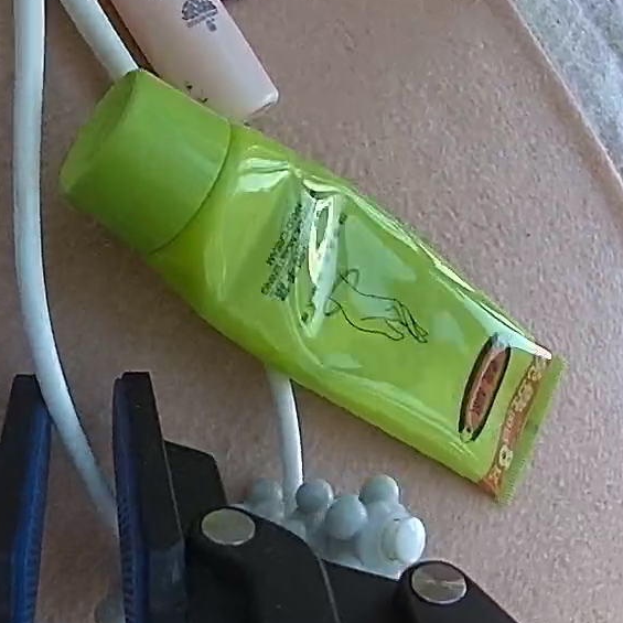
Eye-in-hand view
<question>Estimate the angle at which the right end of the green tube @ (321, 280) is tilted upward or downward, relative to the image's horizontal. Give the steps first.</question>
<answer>Ends: right (542, 452); left (90, 116)
Result: 37° down</answer>
